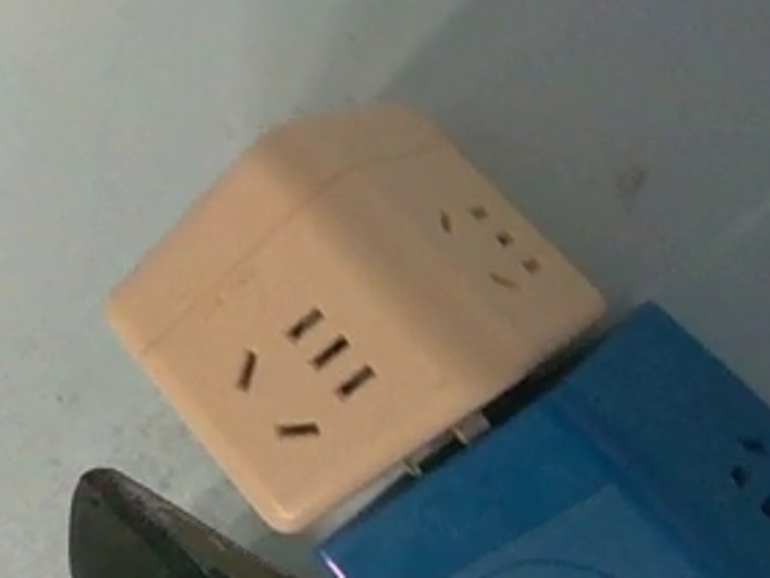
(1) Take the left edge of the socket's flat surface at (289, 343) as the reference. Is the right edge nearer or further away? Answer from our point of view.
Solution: nearer
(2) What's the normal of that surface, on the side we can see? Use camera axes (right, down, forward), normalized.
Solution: (-0.36, 0.20, -0.91)
